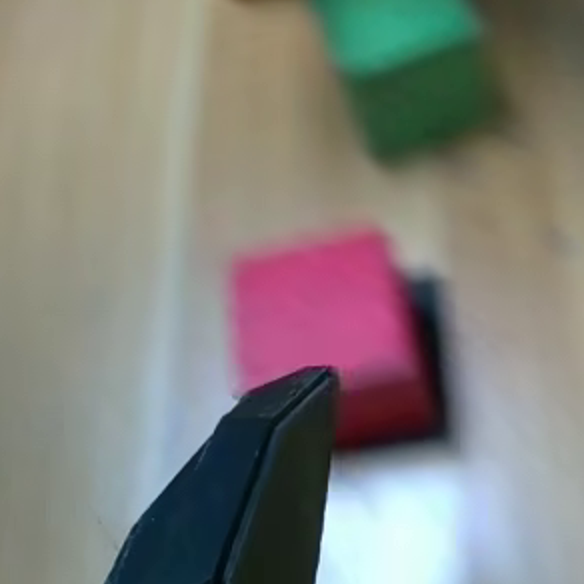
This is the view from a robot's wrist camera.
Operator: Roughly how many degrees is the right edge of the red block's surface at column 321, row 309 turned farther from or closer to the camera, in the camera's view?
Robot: Closer to the camera by 15 degrees
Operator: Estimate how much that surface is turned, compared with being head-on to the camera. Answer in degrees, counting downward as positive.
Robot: -28
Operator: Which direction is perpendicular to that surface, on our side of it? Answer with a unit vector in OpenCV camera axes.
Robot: [-0.25, -0.48, -0.84]
